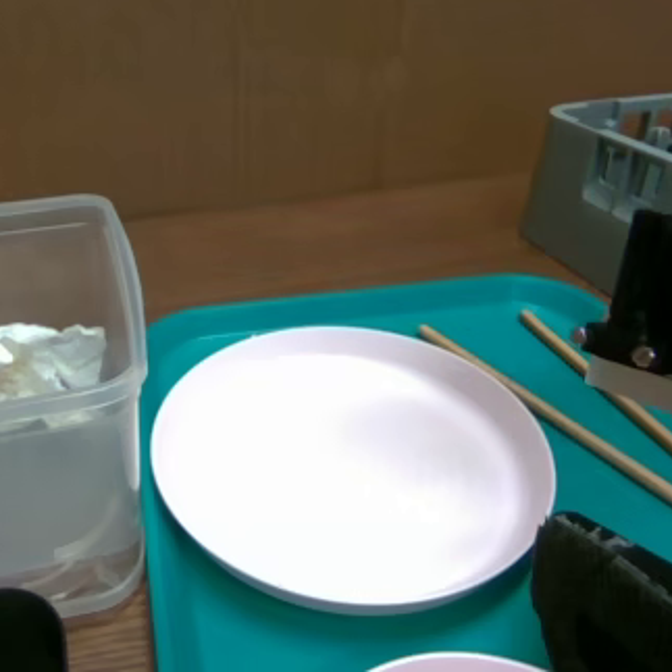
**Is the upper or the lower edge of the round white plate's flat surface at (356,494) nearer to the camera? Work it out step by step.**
Normal (right, down, forward): [0.07, -0.82, -0.57]
Result: Lower

